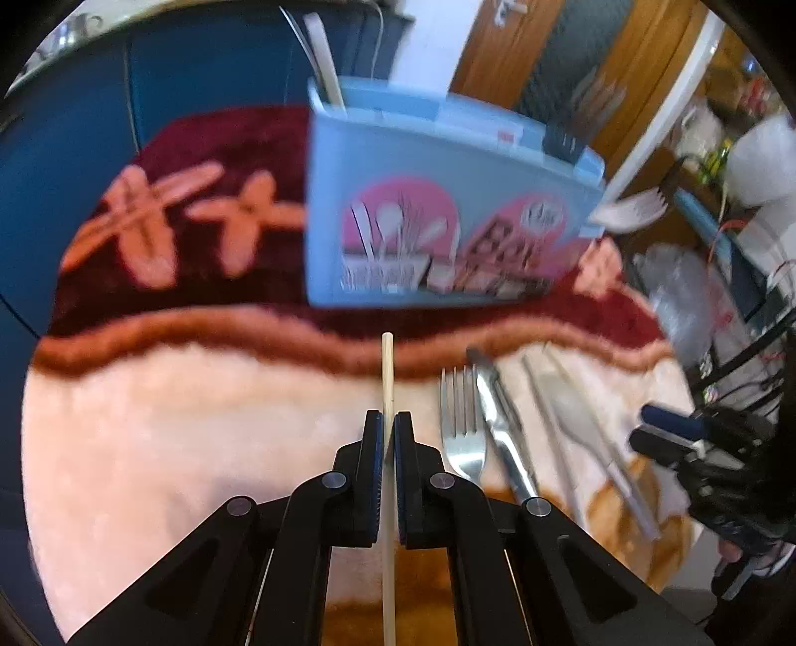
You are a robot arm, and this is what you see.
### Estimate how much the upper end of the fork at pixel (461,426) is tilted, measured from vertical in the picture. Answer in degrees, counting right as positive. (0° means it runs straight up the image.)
-7

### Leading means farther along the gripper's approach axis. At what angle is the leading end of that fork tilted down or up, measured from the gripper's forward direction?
49 deg up

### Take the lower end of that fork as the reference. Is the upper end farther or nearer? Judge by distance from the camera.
farther

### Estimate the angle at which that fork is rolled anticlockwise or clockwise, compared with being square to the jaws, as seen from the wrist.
5 deg anticlockwise

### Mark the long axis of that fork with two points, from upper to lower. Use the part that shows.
(453,367) and (467,485)

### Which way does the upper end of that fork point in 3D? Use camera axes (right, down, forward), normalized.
x=-0.07, y=-0.87, z=0.48

